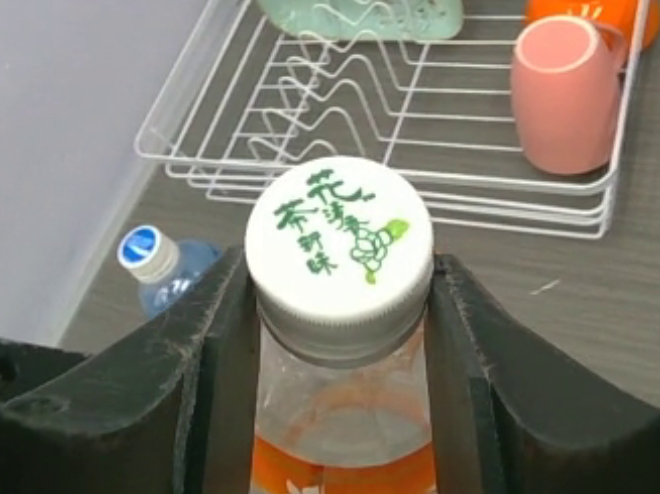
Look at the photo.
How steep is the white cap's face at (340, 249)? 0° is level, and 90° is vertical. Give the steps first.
Normal (right, down, forward): (-0.07, -0.43, -0.90)
Up: (-0.38, -0.46, -0.81)
Result: 19 degrees

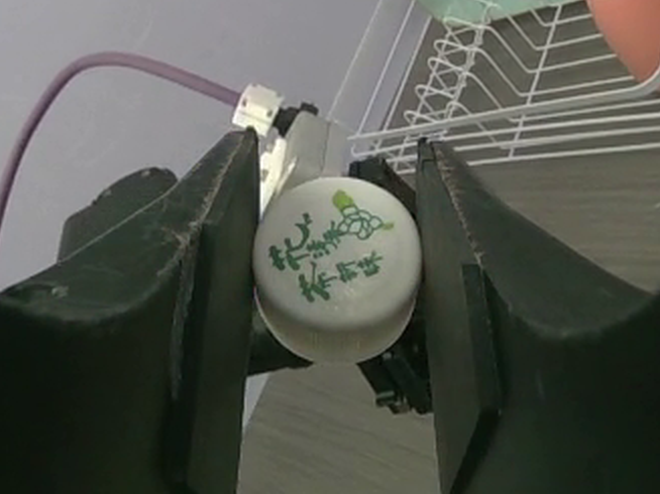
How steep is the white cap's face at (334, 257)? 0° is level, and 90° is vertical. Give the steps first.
Normal (right, down, forward): (0.04, -0.49, -0.87)
Up: (-0.72, -0.44, -0.54)
Result: 49 degrees

